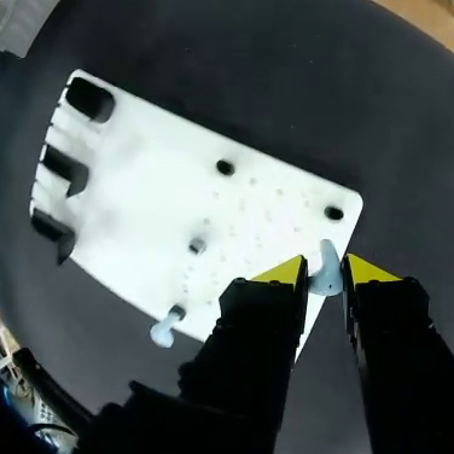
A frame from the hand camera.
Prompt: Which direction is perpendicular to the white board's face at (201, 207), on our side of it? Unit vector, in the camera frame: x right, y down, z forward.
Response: x=-0.19, y=0.15, z=-0.97

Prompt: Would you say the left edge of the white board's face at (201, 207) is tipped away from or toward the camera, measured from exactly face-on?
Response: away

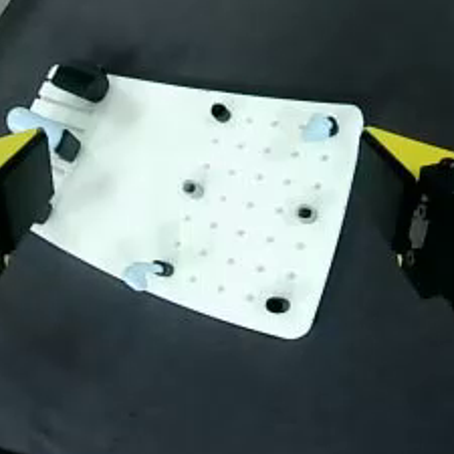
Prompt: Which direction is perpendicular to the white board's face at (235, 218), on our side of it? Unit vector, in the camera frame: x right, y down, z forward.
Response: x=-0.35, y=-0.19, z=-0.92

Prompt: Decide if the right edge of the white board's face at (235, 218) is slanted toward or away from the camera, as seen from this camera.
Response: toward

